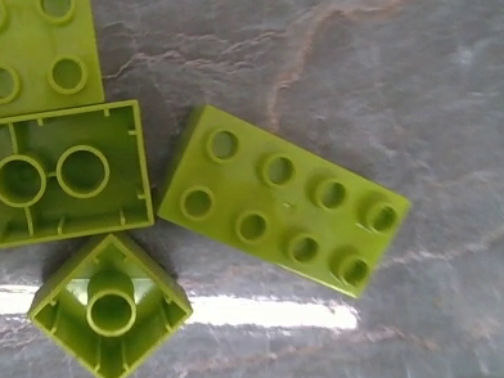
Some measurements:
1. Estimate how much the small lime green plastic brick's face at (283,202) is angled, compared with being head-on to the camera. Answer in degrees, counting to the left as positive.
-21
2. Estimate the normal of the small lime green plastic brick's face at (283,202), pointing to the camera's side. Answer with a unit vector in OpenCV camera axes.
x=0.29, y=0.14, z=-0.95
